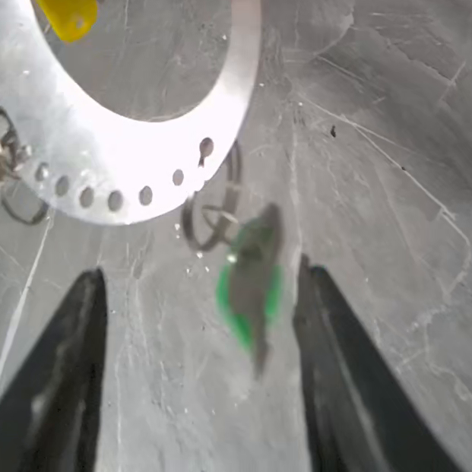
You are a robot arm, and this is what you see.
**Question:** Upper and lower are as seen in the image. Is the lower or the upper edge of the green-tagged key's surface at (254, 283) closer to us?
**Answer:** Lower.

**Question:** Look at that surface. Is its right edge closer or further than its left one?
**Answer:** Closer.

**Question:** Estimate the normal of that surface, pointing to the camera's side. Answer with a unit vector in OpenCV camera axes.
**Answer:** (-0.26, -0.40, -0.88)

